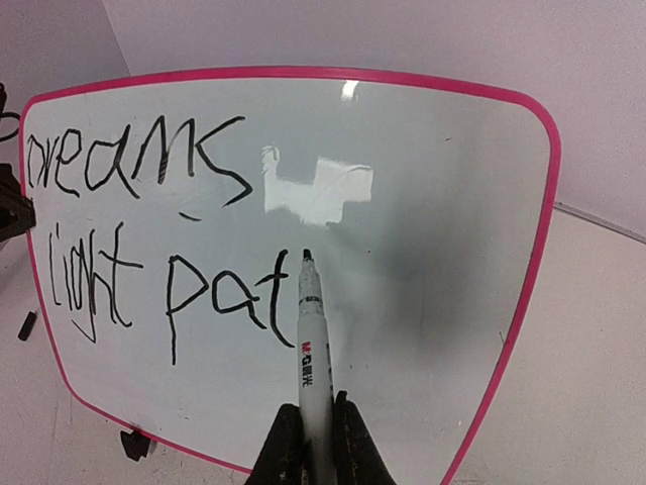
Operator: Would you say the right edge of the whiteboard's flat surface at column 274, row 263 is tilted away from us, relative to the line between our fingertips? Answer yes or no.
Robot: No.
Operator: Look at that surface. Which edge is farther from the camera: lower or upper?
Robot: Lower.
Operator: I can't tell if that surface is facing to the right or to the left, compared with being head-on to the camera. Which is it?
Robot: Left.
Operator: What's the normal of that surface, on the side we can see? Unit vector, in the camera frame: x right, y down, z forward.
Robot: [-0.19, 0.28, -0.94]
